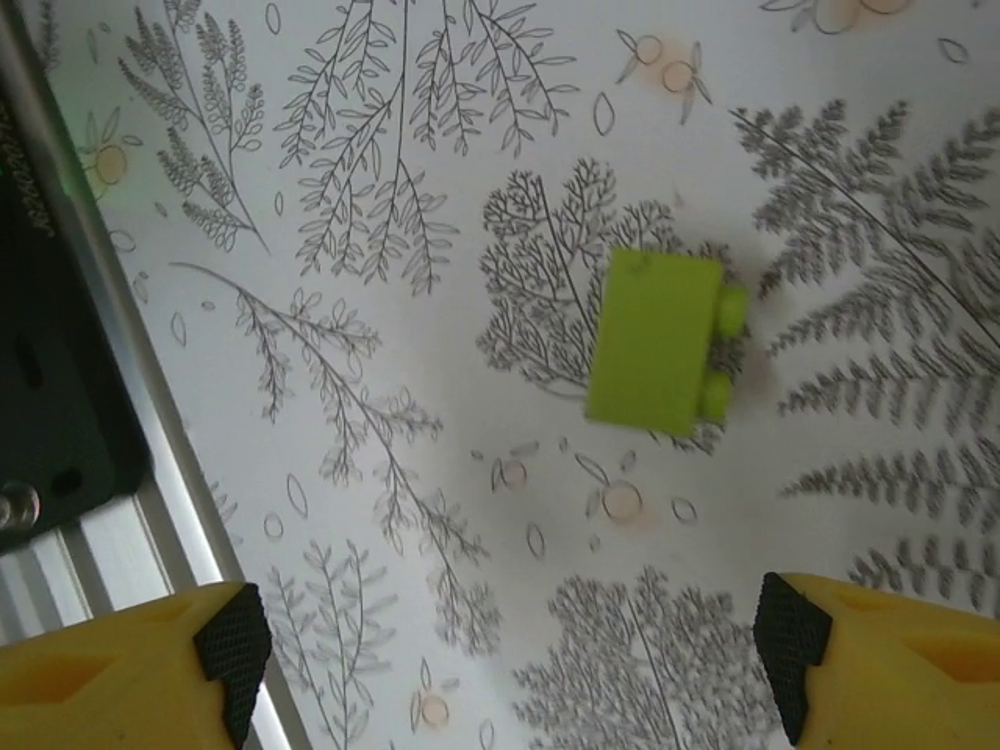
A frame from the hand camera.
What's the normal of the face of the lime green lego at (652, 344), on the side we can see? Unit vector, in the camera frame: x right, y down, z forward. x=-0.27, y=0.03, z=-0.96
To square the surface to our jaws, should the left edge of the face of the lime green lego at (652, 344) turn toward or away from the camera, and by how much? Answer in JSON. {"turn": "toward", "degrees": 15}
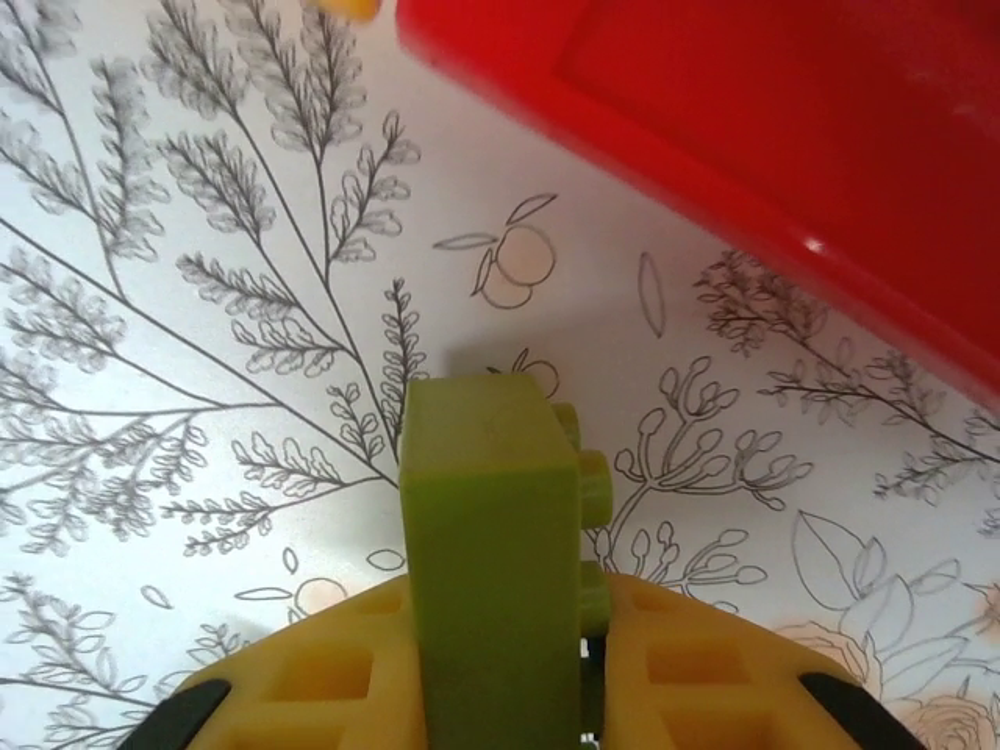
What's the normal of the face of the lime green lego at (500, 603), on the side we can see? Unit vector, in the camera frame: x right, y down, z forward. x=0.08, y=0.29, z=-0.95
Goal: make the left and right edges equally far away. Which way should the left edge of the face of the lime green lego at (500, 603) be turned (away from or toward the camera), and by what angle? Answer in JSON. {"turn": "away", "degrees": 6}
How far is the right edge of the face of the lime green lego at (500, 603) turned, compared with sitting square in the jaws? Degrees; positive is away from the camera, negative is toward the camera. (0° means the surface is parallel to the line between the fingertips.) 5
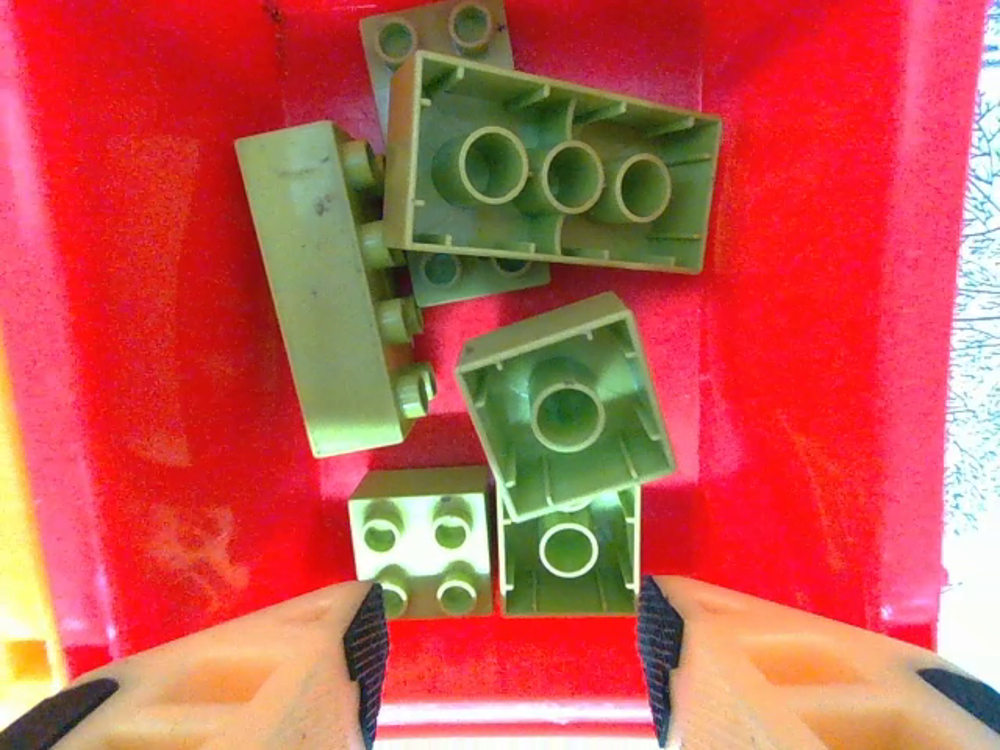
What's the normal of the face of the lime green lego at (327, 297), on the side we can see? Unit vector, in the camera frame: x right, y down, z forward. x=-0.03, y=0.18, z=-0.98
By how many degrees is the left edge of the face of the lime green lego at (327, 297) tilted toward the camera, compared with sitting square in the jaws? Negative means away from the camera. -2
